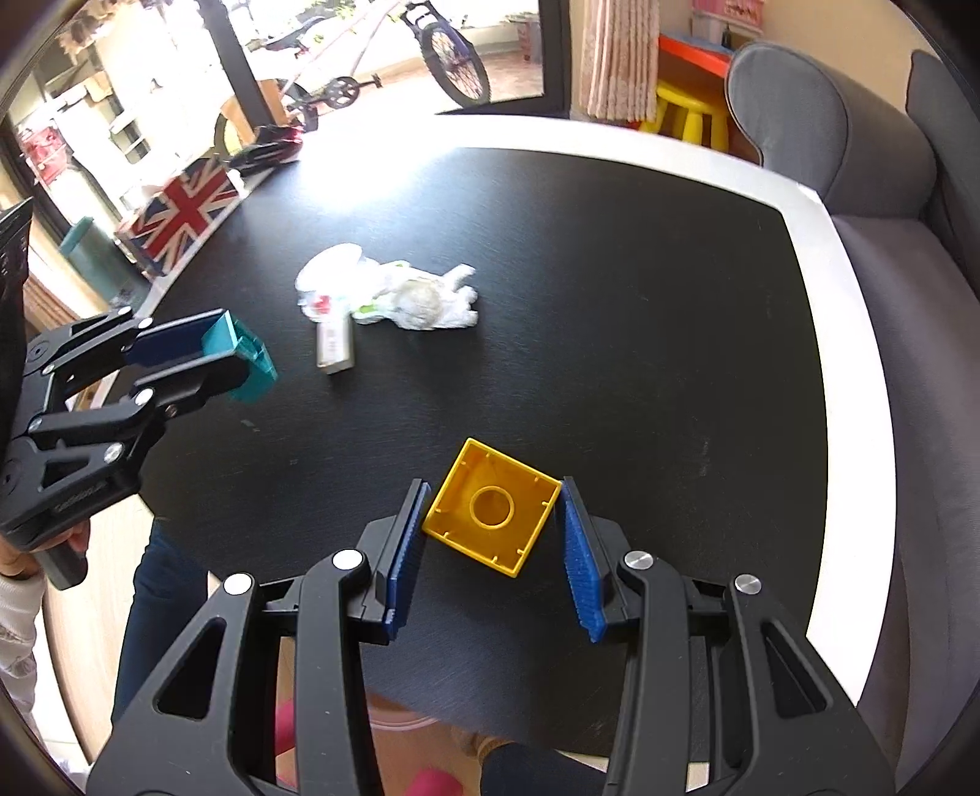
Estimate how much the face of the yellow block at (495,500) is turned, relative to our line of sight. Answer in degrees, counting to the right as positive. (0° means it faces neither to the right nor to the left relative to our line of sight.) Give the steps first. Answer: Normal (right, down, forward): x=-0.06, y=-0.24, z=-0.97
Result: -2
